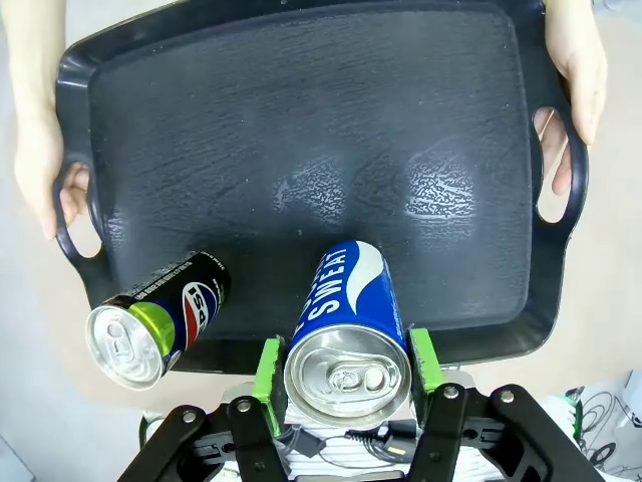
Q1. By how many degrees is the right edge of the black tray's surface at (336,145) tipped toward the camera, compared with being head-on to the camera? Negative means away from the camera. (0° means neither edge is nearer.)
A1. 2

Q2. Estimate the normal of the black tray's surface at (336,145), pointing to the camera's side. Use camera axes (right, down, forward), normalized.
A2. (-0.08, 0.24, -0.97)

